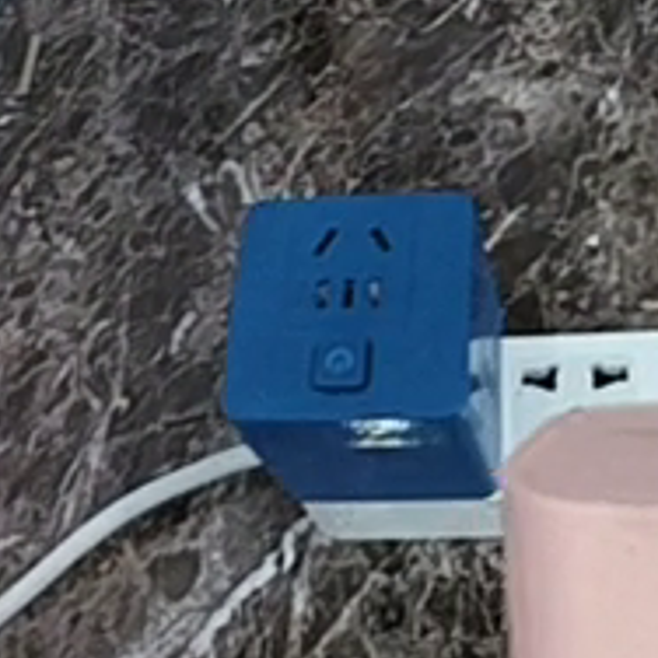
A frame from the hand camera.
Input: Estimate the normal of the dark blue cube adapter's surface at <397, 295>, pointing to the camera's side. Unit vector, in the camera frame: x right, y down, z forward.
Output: [-0.24, -0.44, -0.86]
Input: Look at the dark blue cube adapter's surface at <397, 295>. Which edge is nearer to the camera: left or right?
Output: right
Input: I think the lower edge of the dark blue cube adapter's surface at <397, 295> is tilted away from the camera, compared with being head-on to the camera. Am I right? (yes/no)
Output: no
